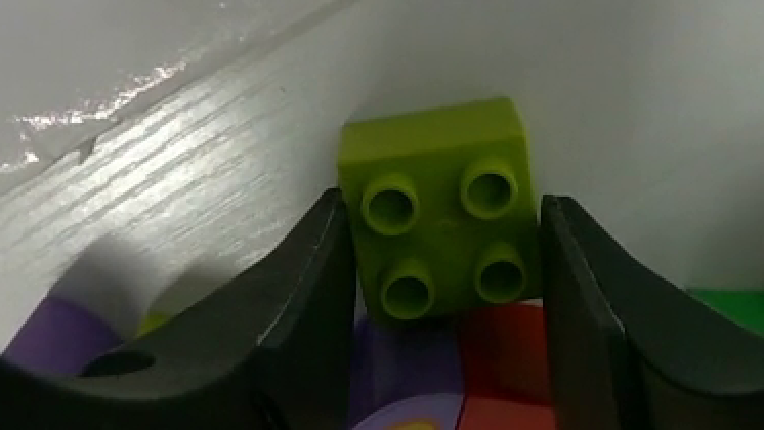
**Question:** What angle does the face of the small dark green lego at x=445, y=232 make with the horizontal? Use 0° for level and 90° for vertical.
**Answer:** 7°

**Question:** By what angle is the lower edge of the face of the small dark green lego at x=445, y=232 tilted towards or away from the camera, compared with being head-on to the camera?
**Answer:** 22° away from the camera

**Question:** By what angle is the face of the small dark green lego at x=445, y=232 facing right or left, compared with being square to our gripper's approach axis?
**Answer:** 5° right

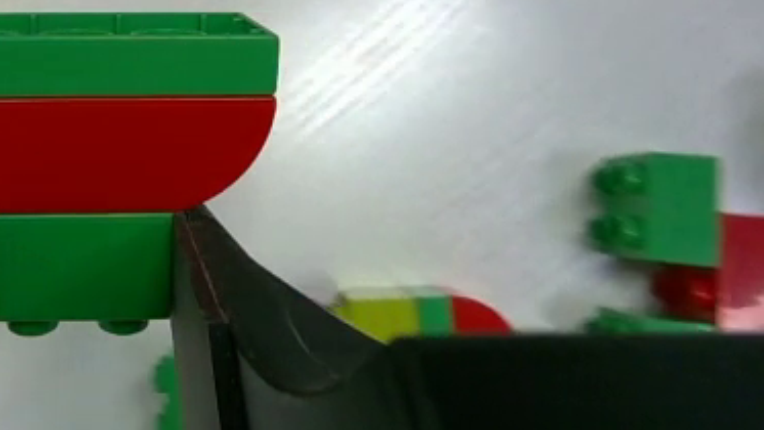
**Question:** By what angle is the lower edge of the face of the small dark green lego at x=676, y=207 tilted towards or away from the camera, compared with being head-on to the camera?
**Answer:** 3° towards the camera

